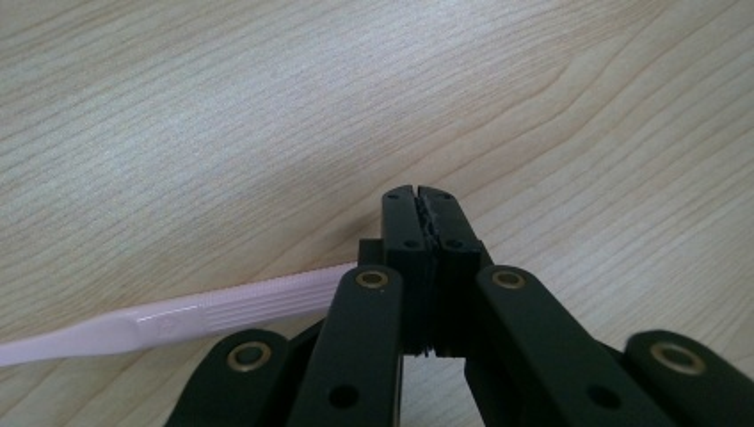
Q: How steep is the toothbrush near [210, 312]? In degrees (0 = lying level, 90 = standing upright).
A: 0°.
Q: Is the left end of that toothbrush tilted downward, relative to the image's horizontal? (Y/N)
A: Y
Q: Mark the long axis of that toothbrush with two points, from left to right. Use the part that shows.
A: [0, 358] and [358, 280]
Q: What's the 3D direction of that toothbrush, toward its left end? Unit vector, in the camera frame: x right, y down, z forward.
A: [-0.97, 0.19, -0.15]
